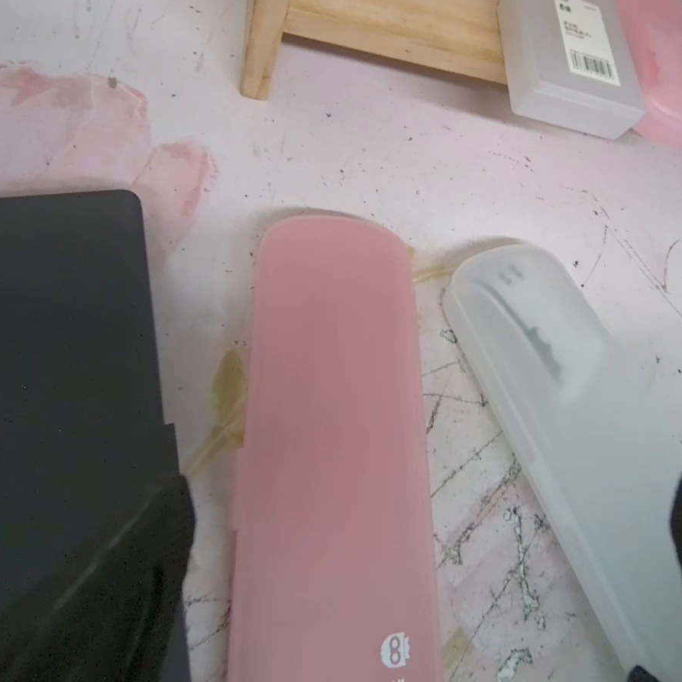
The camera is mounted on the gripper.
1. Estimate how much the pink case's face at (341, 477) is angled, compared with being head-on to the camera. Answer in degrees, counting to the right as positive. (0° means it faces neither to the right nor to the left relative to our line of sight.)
15
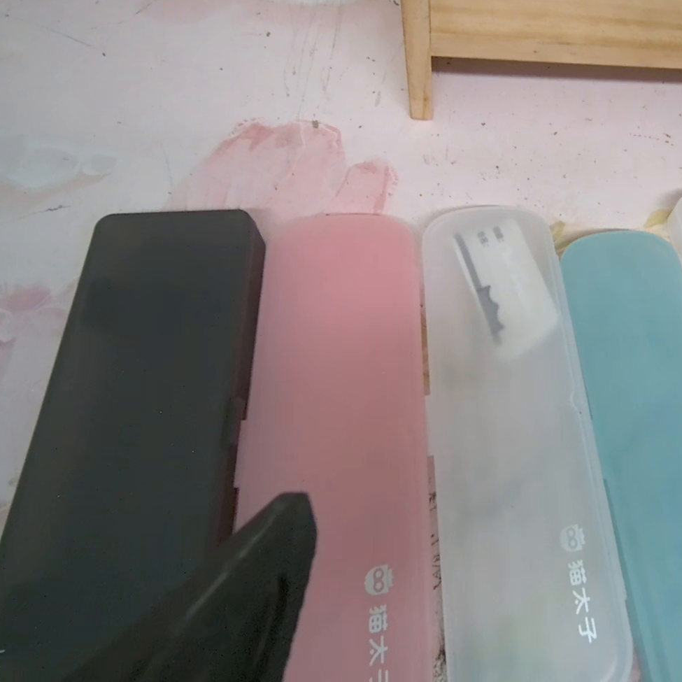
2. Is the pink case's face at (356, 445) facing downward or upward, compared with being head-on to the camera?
Up
